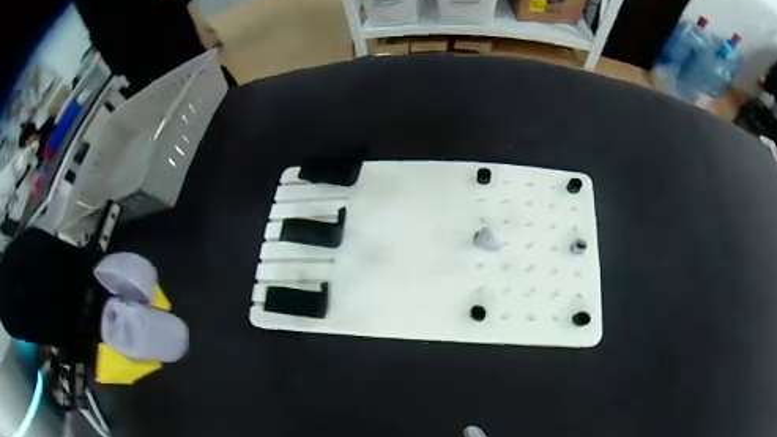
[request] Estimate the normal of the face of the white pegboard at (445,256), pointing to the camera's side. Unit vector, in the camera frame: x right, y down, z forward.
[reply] x=-0.21, y=-0.44, z=-0.87
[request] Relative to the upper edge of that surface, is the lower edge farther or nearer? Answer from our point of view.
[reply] Nearer.
